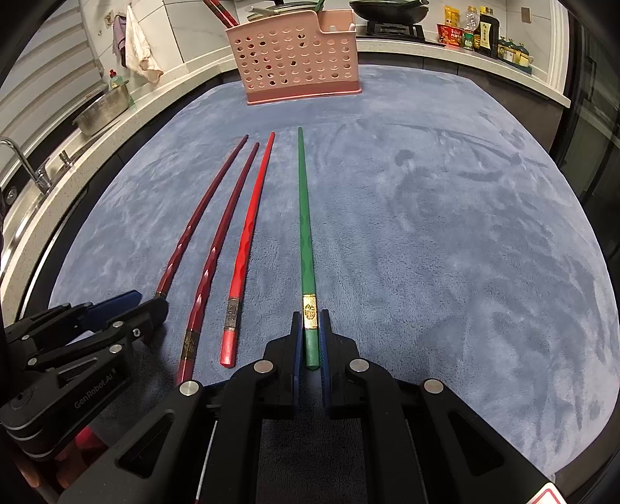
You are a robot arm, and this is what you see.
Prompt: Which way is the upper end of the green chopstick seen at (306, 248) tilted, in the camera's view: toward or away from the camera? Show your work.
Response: Ends: upper (300, 127); lower (313, 370)
Axis, lower to upper (right, down, forward): x=-0.05, y=-0.81, z=0.59
Result: away

